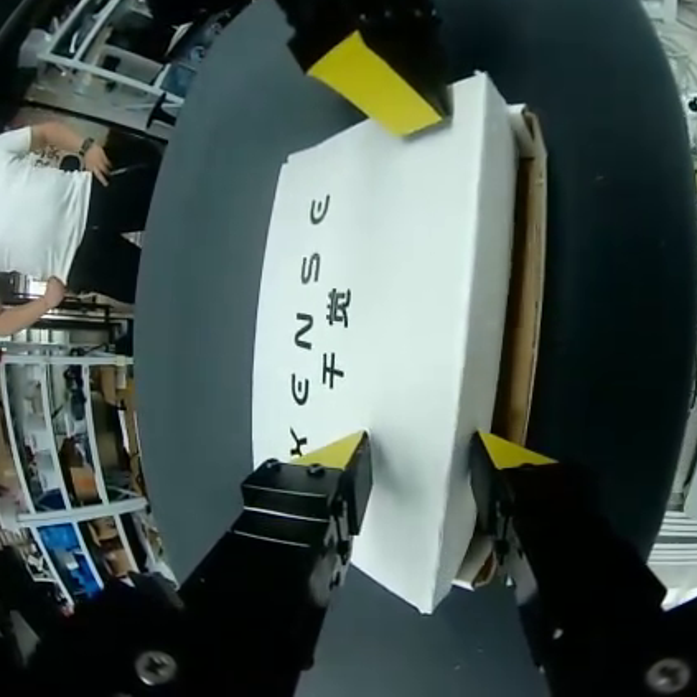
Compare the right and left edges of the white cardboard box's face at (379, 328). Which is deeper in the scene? Left
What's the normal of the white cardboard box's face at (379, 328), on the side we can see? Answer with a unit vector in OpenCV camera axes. (-0.75, 0.01, -0.67)
